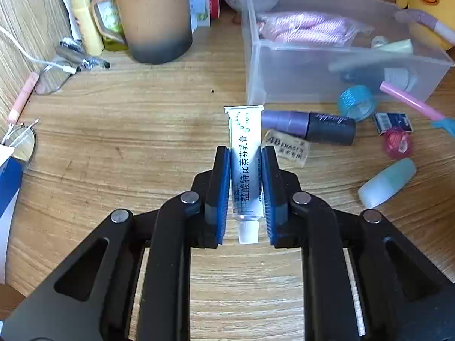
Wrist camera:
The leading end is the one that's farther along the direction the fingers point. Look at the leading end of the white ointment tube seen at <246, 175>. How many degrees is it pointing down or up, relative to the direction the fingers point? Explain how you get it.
Ends: upper <243, 106>; lower <250, 244>
Axis, lower to upper (right, down, forward): x=-0.03, y=-1.00, z=0.08
Fingers: x=0.07, y=-0.56, z=0.83
Result: 52 degrees up
